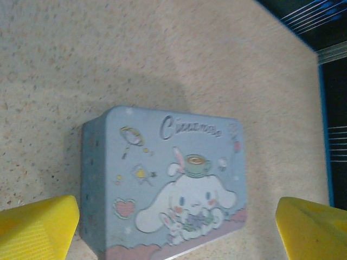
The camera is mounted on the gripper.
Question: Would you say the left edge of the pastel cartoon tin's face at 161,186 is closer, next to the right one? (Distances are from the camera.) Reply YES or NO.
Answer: YES

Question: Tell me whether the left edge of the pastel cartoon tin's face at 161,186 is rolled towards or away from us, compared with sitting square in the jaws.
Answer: Towards.

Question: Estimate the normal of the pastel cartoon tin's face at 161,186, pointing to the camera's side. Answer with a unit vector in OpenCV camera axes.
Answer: x=0.61, y=-0.10, z=-0.78

